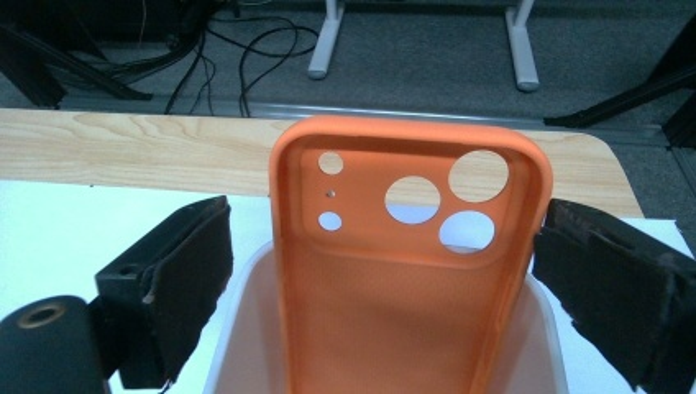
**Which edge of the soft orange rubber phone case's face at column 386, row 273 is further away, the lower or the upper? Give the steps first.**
Normal (right, down, forward): (-0.10, 0.40, -0.91)
Result: Lower.

